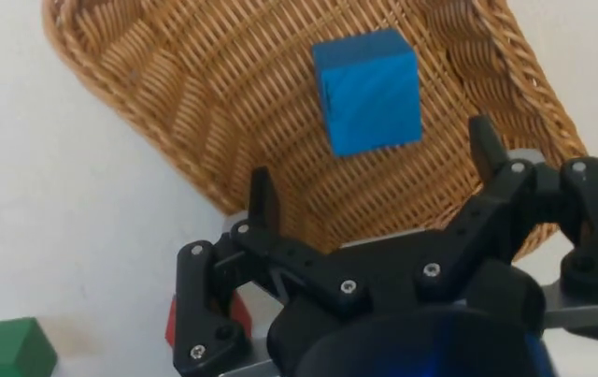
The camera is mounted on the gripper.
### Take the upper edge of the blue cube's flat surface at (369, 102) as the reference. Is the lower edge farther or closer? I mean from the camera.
farther

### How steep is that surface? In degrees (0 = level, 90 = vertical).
2 degrees

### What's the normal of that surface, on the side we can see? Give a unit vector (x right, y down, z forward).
(0.03, 0.52, -0.86)

